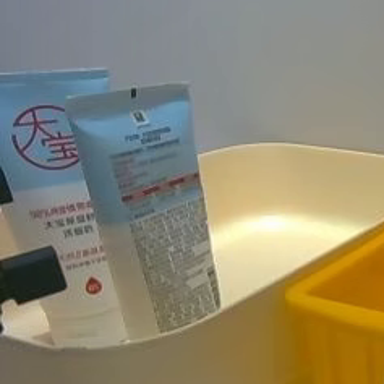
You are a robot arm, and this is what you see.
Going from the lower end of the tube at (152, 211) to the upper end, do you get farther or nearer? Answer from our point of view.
nearer
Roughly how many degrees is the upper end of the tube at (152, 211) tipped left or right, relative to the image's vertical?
left by 12 degrees
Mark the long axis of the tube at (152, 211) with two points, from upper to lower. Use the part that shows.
(126, 87) and (177, 329)
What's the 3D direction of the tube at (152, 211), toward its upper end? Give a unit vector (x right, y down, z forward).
(-0.15, -0.98, -0.12)
